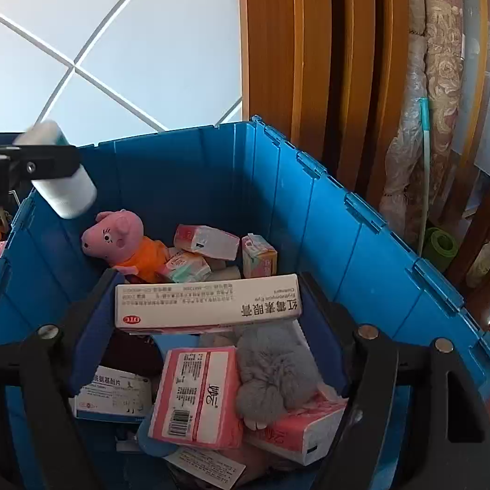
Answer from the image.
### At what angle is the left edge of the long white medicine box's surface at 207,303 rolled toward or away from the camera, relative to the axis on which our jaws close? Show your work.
Normal (right, down, forward): [0.17, -0.30, -0.94]
Line between the fingertips: [0.99, -0.01, 0.14]
Result: toward by 3 degrees

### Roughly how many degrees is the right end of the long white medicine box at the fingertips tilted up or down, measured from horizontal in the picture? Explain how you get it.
Ends: right 300,292; left 114,312
Result: up by 6 degrees

